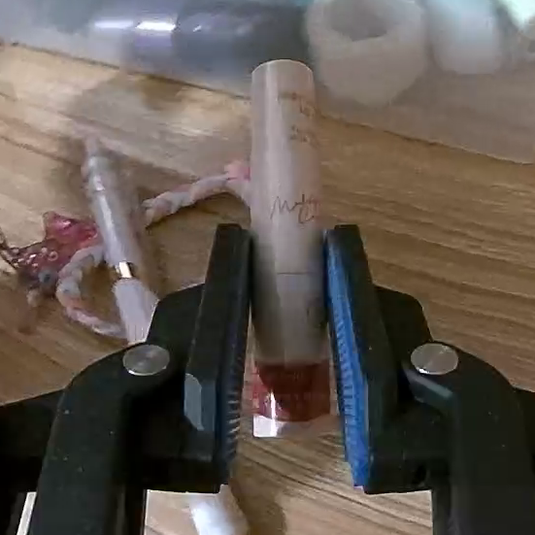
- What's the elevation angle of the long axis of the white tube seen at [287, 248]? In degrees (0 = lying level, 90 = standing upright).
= 12°
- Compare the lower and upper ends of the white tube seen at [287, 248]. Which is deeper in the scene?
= the upper end
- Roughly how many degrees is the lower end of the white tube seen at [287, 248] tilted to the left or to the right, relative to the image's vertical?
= 2° to the right
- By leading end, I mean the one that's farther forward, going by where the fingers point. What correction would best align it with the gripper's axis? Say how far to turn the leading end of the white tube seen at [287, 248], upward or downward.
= turn it 44° downward
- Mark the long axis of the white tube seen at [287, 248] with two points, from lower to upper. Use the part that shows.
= [294, 435] and [280, 60]
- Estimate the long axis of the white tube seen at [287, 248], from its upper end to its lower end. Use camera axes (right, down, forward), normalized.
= x=0.02, y=0.97, z=-0.26
